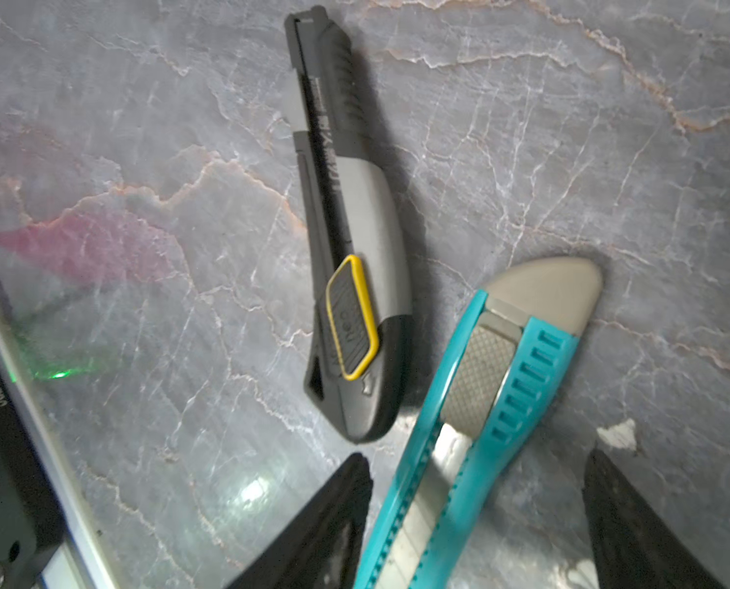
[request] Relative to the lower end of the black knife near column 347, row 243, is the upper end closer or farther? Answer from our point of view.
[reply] farther
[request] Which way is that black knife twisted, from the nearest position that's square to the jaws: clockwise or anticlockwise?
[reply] anticlockwise
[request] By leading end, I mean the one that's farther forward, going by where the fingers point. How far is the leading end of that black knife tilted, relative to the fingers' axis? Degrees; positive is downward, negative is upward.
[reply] -51
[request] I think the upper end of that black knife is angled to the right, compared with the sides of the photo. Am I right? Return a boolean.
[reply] false
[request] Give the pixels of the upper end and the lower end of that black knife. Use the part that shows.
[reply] column 312, row 5 and column 377, row 440
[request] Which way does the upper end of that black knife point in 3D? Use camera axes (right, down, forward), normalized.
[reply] [-0.16, -0.96, 0.25]
